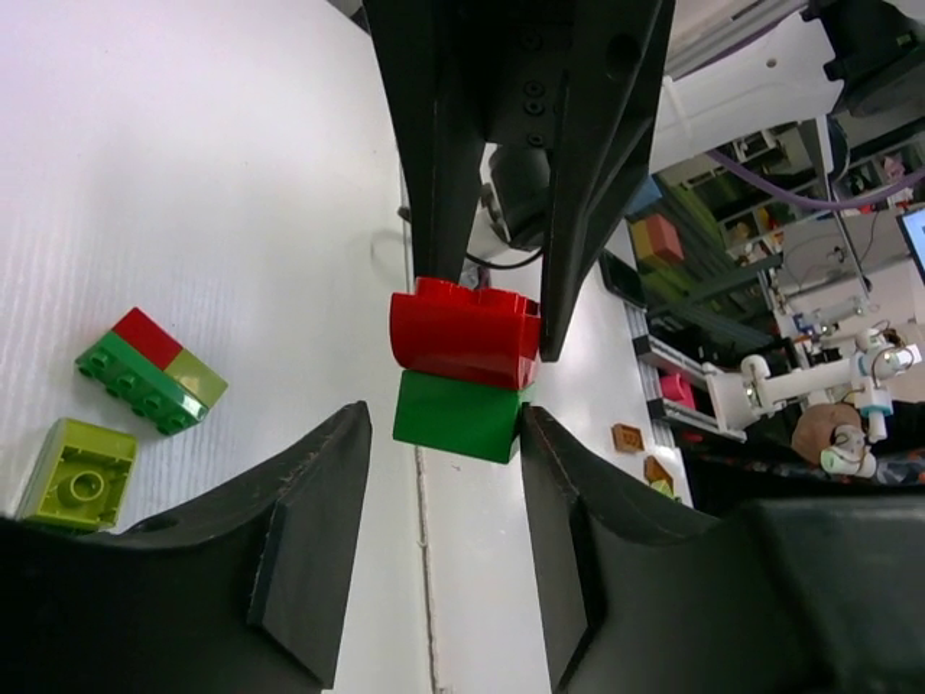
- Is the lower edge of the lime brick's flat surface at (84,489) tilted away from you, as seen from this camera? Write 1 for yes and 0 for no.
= 0
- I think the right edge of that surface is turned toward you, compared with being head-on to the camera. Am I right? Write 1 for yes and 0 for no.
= 0
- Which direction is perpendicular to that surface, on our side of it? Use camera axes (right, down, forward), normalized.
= (0.76, -0.34, -0.56)
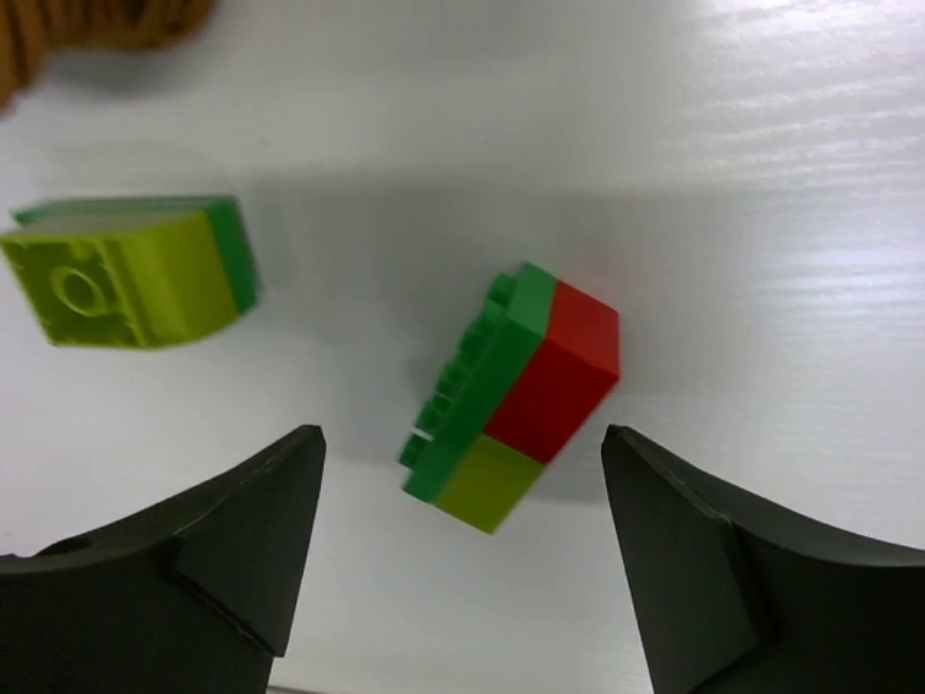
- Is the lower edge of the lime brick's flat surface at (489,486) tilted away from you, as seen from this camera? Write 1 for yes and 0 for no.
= 1
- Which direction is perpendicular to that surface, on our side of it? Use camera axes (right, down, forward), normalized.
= (-0.14, 0.53, -0.84)
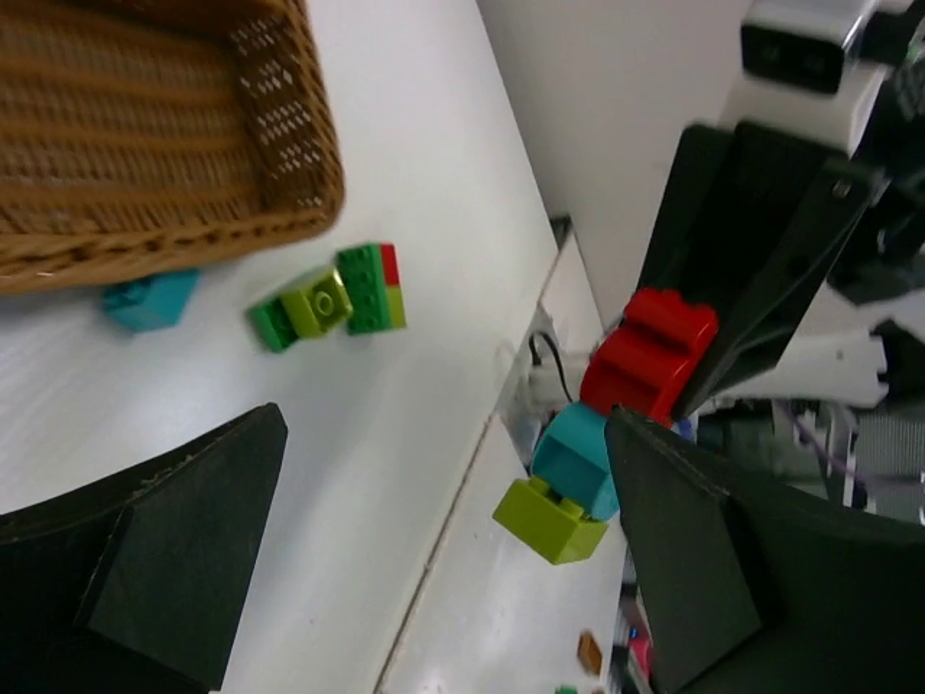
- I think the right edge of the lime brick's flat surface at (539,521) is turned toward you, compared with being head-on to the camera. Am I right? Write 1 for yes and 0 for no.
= 1
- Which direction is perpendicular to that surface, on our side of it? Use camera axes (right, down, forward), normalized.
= (-0.46, -0.06, -0.89)
